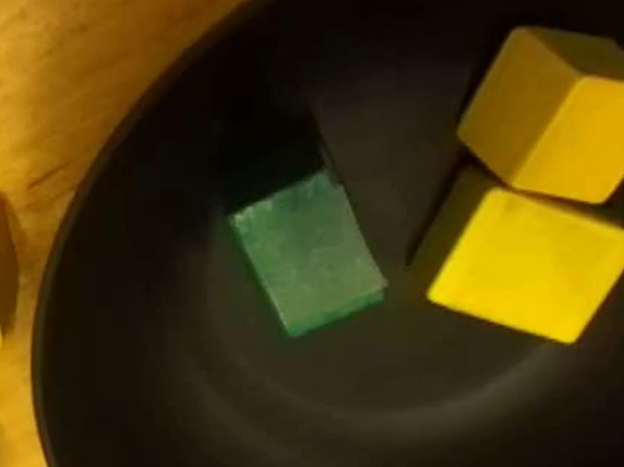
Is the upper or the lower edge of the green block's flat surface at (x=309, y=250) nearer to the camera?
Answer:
Upper
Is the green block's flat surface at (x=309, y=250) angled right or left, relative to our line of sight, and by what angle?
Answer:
5° right
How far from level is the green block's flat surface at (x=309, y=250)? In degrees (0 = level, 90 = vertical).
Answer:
4°
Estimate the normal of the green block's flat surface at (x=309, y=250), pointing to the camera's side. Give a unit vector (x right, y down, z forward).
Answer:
x=0.08, y=0.34, z=-0.94
